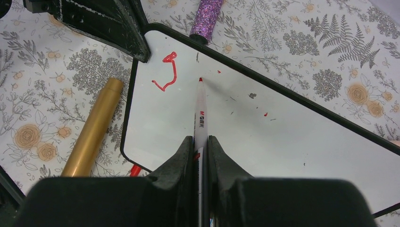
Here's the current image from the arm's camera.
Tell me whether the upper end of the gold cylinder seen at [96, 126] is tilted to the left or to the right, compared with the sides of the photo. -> right
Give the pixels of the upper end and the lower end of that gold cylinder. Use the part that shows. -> [116, 79] and [73, 178]
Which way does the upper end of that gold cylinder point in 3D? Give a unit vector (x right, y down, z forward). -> [0.28, -0.92, 0.26]
